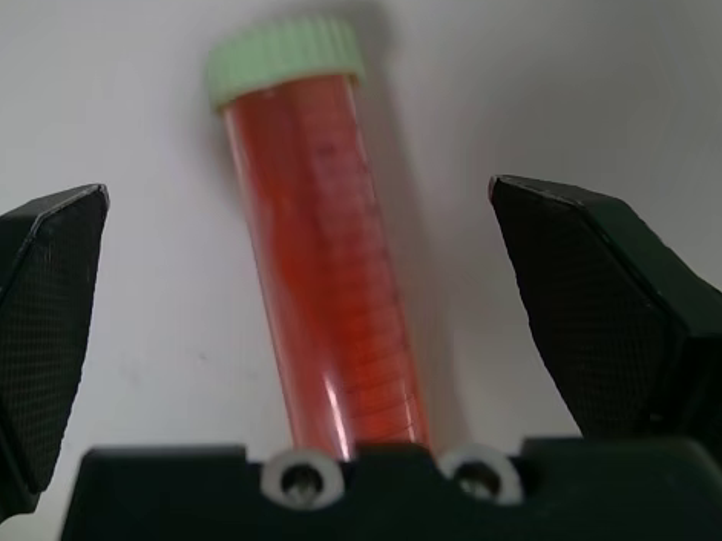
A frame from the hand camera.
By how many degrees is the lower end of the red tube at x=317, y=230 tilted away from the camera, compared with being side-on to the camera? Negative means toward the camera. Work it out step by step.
Ends: lower x=365, y=455; upper x=272, y=22
Axis, upper to lower (right, down, forward): (0.20, 0.97, 0.13)
Result: 4
